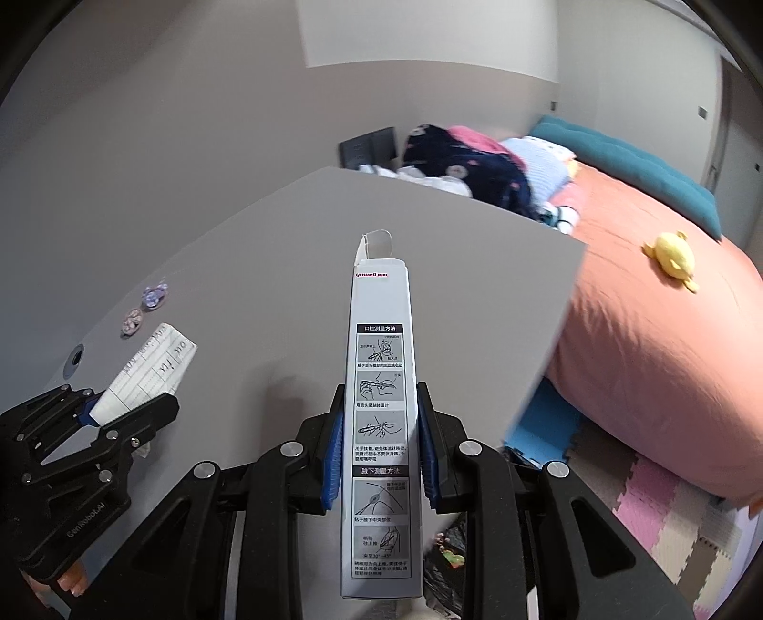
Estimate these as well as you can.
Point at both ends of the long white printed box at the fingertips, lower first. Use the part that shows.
(387, 599) and (376, 231)
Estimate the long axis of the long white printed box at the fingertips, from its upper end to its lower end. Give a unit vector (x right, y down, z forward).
x=0.03, y=0.79, z=-0.62
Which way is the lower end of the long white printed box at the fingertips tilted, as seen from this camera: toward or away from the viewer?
toward
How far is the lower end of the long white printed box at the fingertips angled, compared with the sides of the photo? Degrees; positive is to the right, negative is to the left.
2
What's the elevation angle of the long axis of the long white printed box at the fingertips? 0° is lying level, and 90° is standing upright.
5°
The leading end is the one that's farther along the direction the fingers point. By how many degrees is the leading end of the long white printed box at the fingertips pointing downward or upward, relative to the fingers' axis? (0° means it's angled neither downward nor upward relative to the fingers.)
39° up
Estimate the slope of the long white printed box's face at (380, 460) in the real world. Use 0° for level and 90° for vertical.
6°
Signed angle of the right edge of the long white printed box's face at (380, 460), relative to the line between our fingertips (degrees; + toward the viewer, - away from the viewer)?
1
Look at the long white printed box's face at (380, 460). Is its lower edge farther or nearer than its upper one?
nearer
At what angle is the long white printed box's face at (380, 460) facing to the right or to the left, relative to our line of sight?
1° left
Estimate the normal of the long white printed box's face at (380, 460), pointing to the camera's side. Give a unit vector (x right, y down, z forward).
x=-0.02, y=-0.62, z=-0.78
